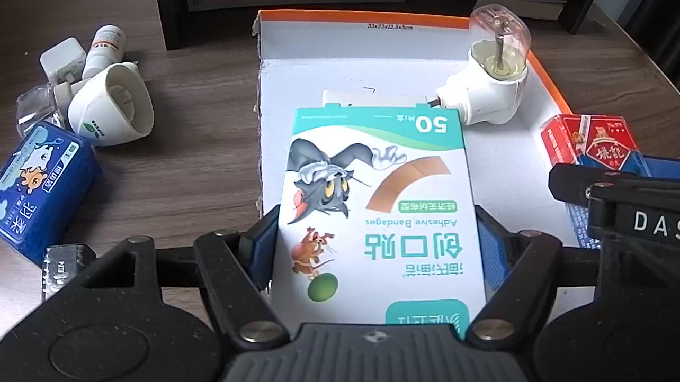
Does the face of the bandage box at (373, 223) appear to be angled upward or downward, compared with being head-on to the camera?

up

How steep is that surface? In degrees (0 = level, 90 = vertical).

9°

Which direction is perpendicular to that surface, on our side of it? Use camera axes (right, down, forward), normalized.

[-0.05, -0.49, -0.87]

